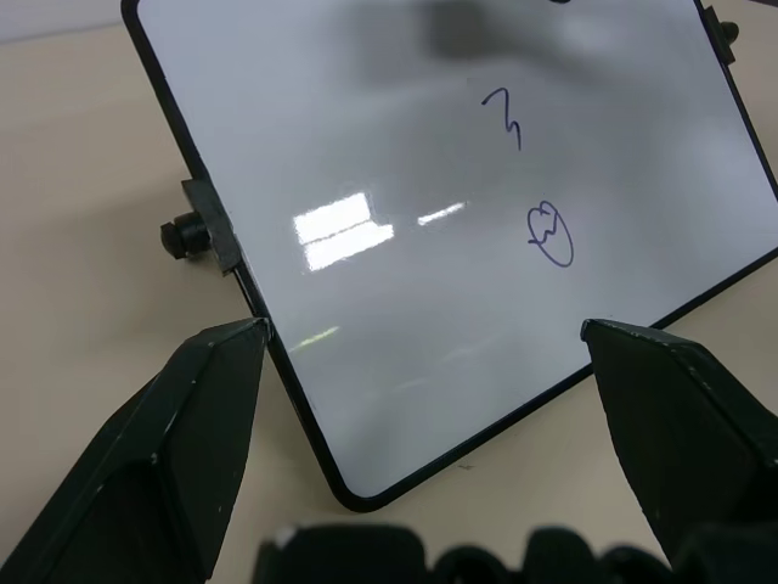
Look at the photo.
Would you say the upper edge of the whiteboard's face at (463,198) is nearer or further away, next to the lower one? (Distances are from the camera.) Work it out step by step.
Normal (right, down, forward): (0.33, -0.14, -0.94)
Result: Further away
